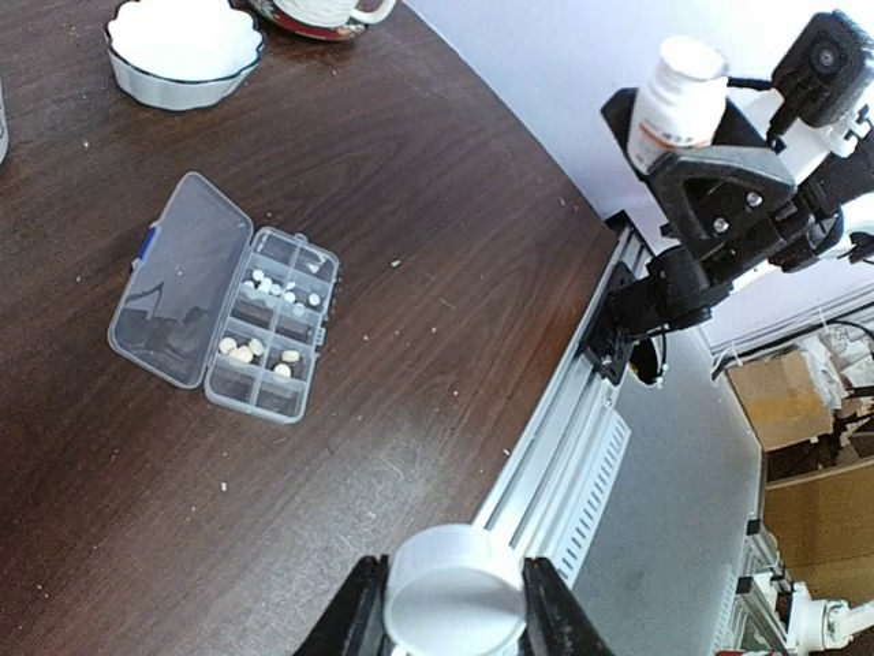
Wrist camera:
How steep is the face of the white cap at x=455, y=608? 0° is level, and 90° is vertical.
45 deg
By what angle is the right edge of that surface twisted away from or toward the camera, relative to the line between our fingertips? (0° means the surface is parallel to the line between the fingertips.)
away by 2 deg
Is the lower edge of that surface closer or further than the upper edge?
further
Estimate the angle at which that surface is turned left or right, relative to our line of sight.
right by 3 deg
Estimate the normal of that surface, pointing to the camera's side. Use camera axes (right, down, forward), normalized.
(0.00, 0.12, -0.99)
